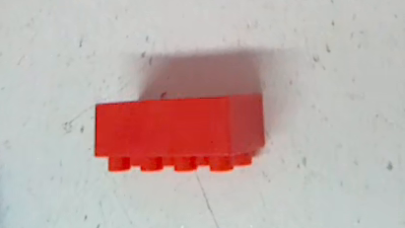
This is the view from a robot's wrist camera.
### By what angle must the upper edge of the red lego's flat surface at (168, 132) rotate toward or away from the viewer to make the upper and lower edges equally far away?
turn it away from the viewer by 5 deg

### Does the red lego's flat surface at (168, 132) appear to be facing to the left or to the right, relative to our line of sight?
left

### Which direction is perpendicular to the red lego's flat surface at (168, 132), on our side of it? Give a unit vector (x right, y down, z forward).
x=-0.49, y=0.05, z=-0.87

